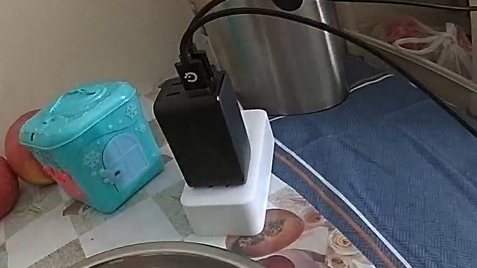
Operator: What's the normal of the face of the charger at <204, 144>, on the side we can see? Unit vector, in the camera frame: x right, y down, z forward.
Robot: [-0.07, 0.56, -0.82]
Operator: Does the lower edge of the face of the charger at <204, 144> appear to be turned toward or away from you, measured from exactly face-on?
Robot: Away from me.
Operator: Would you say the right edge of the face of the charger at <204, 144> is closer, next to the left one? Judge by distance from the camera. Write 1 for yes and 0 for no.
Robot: 1
